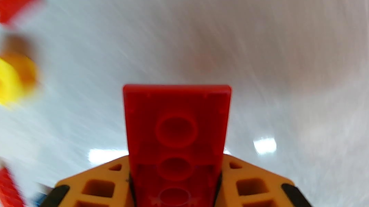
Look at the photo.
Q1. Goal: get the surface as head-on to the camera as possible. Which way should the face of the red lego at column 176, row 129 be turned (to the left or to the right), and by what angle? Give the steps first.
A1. Normal (right, down, forward): x=0.05, y=0.33, z=-0.94
Result: turn it to the left by 1 deg

